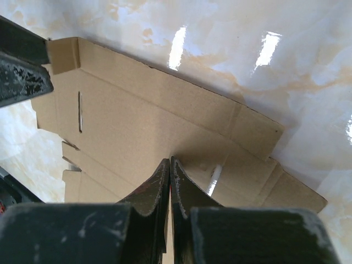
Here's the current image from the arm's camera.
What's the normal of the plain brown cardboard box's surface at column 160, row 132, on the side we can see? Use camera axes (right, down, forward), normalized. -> (-0.51, 0.35, -0.78)
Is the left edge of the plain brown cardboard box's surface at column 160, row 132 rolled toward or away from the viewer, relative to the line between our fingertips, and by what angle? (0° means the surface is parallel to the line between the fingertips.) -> away by 31 degrees
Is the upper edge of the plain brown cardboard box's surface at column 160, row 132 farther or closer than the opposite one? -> closer
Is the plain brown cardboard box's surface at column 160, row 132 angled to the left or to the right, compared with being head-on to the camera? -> left
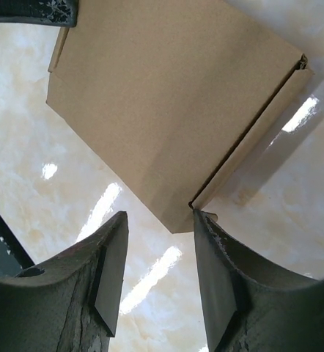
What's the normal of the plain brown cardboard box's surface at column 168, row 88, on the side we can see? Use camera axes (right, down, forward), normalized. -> (-0.55, 0.16, -0.82)
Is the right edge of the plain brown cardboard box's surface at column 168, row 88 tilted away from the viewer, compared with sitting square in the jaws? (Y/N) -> N
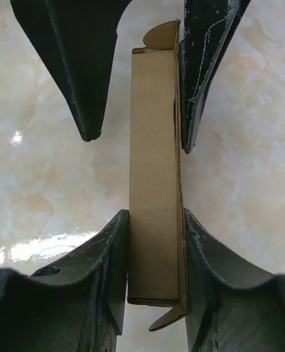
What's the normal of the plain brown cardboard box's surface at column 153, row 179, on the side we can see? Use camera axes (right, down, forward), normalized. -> (-0.15, -0.26, -0.96)
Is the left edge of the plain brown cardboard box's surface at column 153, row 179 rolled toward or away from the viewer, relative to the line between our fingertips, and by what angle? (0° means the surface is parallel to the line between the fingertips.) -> away by 6 degrees
